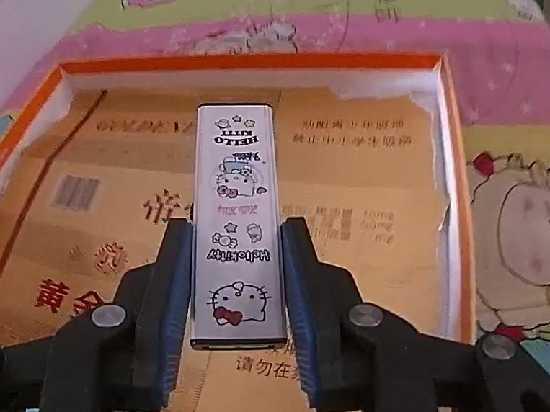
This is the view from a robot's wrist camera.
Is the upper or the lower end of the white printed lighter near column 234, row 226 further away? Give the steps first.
Ends: upper column 229, row 103; lower column 239, row 349
Axis, lower to upper (right, down, forward): x=-0.08, y=-0.90, z=0.42
Result: The upper end
